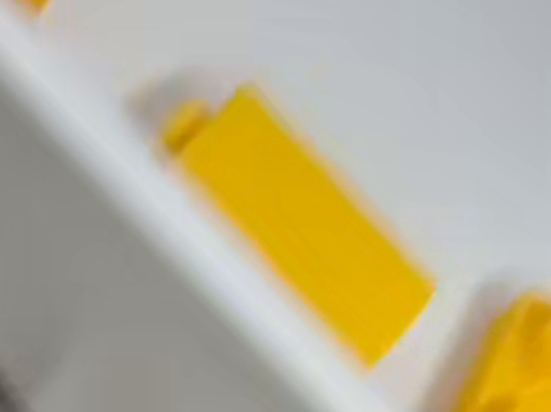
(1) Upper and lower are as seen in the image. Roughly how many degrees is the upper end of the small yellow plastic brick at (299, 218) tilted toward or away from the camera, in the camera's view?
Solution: 0°
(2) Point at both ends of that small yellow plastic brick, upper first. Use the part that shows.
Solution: (191, 100) and (405, 333)
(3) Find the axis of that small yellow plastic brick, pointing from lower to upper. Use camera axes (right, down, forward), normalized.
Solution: x=-0.73, y=-0.69, z=0.01
